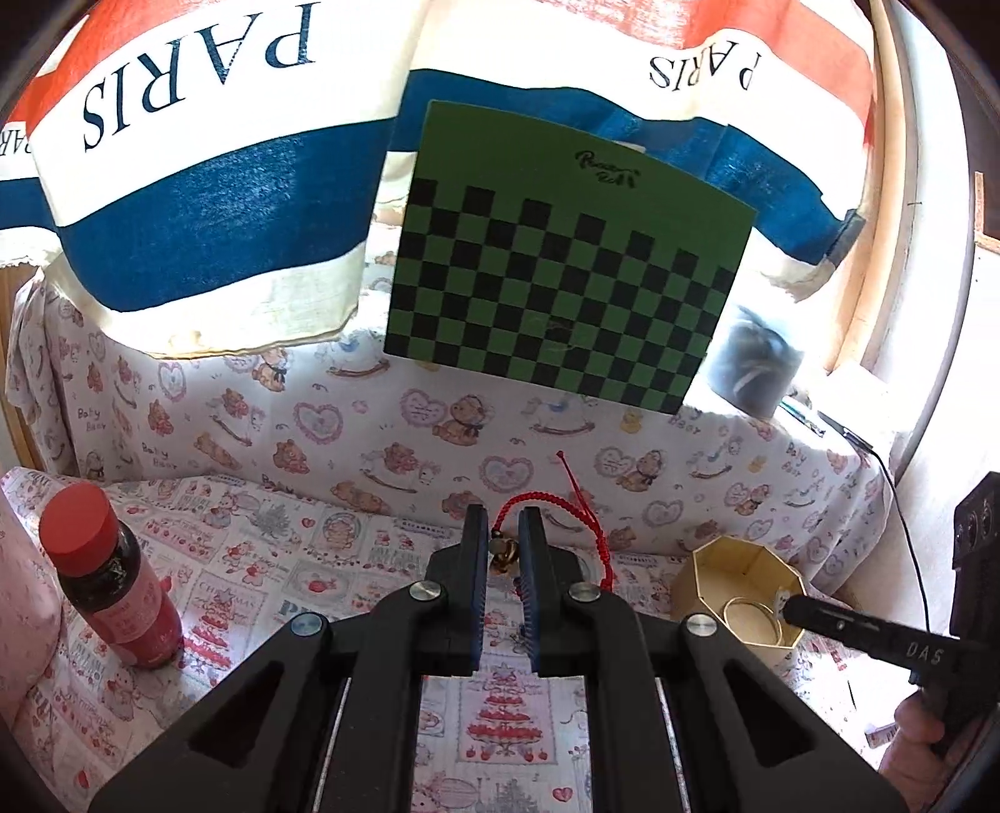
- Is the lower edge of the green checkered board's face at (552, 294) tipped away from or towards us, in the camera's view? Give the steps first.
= Normal (right, down, forward): [0.01, 0.51, -0.86]
Result: Away.
